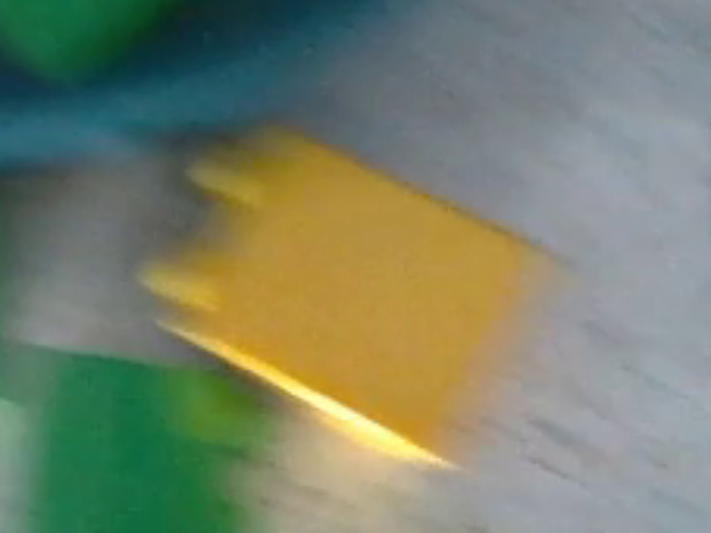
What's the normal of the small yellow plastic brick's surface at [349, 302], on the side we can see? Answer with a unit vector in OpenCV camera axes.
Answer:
(0.09, -0.16, -0.98)
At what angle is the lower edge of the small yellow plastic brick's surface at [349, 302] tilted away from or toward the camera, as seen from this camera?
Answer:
8° toward the camera
